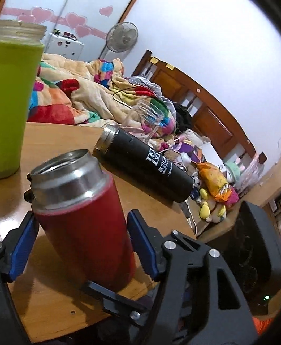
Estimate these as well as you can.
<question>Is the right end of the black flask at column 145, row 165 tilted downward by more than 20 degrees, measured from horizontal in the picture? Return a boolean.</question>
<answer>True</answer>
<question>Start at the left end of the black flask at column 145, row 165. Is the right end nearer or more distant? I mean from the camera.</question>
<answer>More distant</answer>
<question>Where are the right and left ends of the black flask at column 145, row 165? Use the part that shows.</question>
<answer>column 190, row 195 and column 99, row 136</answer>
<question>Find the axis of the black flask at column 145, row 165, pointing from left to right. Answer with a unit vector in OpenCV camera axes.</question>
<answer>x=0.81, y=0.49, z=0.32</answer>
